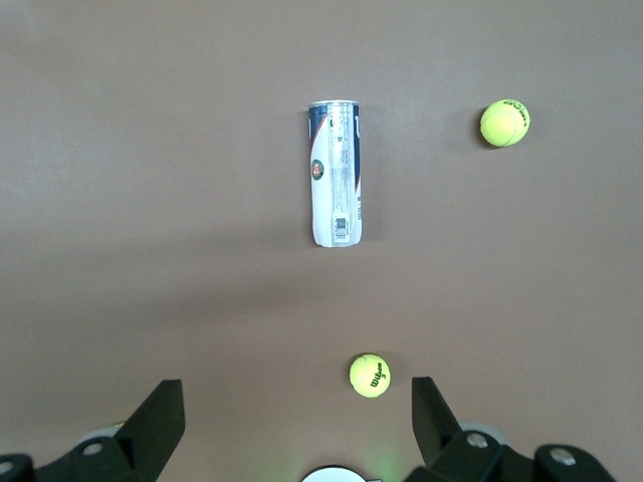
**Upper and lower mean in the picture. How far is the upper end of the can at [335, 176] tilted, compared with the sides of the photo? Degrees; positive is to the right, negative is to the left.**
-2

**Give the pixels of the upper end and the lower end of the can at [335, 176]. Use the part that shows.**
[333, 101] and [337, 246]

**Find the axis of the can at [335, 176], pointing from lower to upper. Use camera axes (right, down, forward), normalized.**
x=-0.03, y=-0.98, z=-0.20

